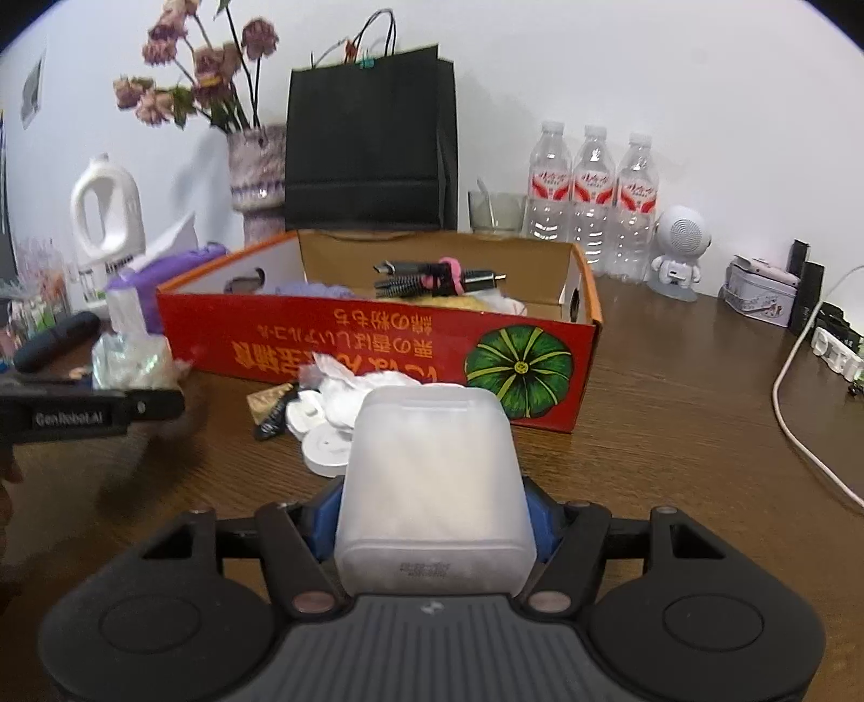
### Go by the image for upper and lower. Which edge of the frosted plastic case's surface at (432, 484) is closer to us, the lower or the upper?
The lower edge.

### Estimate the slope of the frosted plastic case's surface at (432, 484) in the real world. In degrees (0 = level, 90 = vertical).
2 deg.

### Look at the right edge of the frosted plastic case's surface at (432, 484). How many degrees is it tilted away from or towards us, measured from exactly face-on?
0 deg.

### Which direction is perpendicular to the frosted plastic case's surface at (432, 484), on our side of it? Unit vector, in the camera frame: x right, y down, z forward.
(0.01, -0.87, -0.49)

